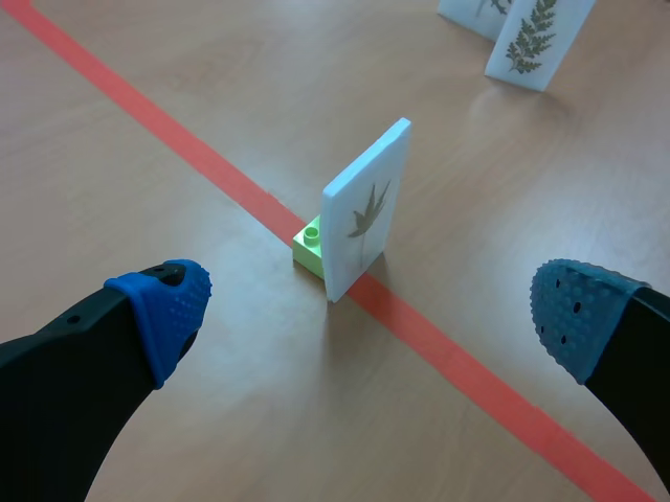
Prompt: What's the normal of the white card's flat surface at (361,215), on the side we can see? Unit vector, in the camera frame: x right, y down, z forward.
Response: x=0.79, y=0.52, z=-0.33

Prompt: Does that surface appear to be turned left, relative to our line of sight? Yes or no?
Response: No.

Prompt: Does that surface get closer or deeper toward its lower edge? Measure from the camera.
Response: Deeper.

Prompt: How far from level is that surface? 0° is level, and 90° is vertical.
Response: 86°.

